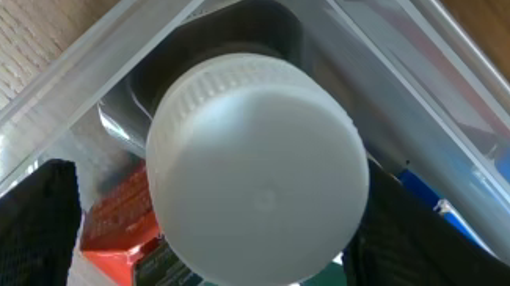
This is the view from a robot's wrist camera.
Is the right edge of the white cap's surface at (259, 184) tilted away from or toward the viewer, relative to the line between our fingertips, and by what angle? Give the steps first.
Normal (right, down, forward): [0.17, 0.33, -0.93]
Line between the fingertips: [0.99, 0.00, 0.11]
Result: Away by 3 deg.
